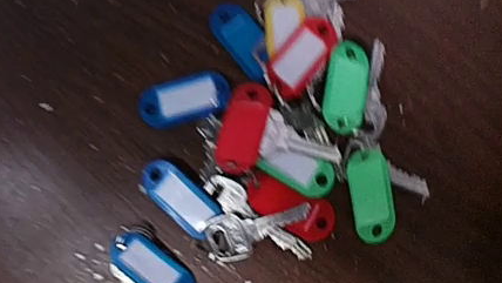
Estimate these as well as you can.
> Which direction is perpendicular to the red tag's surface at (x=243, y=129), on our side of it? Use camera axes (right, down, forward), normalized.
(-0.08, -0.40, -0.91)
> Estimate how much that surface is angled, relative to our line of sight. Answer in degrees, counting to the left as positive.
6
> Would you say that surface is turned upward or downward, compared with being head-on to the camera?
up
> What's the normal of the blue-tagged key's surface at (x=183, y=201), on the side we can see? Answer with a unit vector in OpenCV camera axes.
(-0.07, 0.00, -1.00)
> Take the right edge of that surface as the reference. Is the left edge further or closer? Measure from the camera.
further
